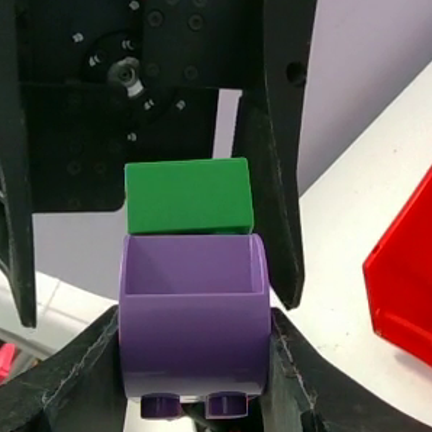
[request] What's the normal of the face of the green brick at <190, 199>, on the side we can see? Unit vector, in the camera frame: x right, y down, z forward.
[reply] x=0.08, y=-0.28, z=-0.96
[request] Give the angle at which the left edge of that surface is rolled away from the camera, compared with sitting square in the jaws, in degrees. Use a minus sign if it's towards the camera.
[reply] -5
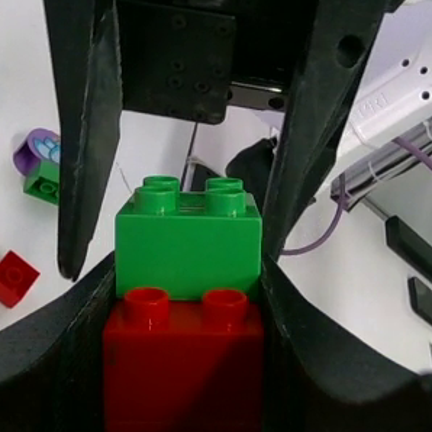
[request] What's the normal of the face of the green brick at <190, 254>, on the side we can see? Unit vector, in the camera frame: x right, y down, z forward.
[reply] x=0.02, y=0.12, z=-0.99
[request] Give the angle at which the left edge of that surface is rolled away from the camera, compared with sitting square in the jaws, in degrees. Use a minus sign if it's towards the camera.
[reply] -1
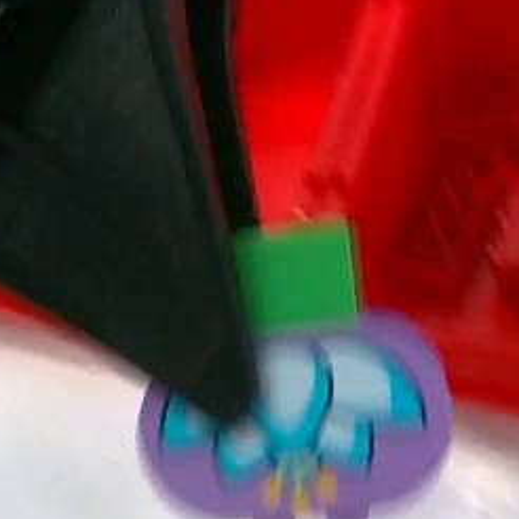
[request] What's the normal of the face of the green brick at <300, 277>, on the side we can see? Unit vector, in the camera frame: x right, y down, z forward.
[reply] x=-0.11, y=0.02, z=-0.99
